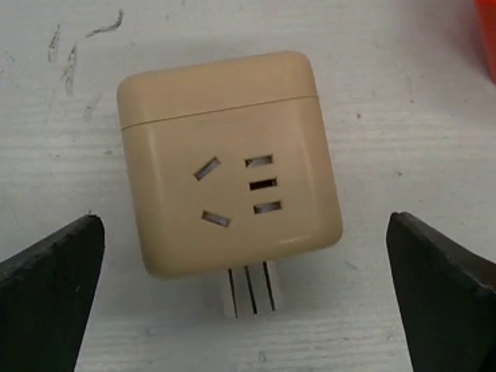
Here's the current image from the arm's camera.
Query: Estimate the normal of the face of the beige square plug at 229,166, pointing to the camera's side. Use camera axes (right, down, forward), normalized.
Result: x=0.01, y=0.02, z=-1.00
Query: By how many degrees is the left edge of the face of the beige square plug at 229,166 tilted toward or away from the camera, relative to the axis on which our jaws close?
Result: 3 degrees toward.
